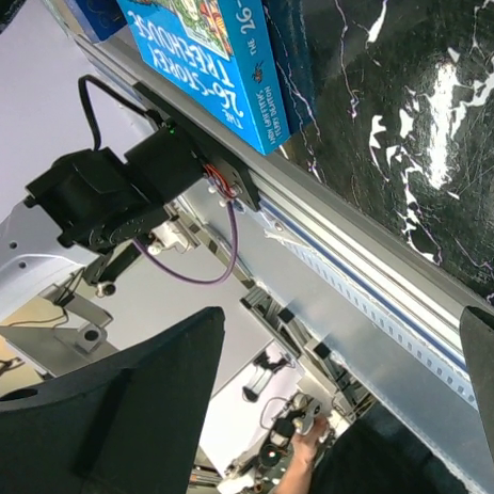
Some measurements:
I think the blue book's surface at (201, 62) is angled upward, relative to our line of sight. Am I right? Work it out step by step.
Normal (right, down, forward): (-0.75, 0.64, -0.15)
Result: Nope.
